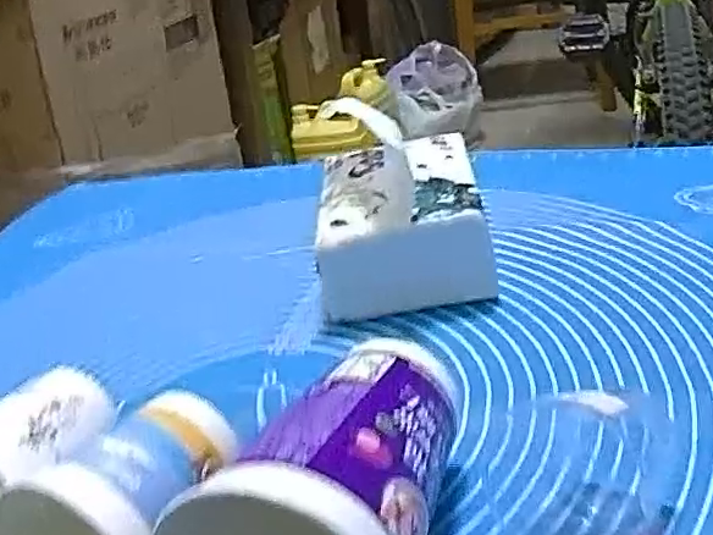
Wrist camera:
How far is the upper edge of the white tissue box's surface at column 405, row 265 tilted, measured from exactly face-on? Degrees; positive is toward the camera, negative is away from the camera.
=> 22
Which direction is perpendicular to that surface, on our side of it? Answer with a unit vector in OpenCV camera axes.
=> x=-0.04, y=0.37, z=-0.93
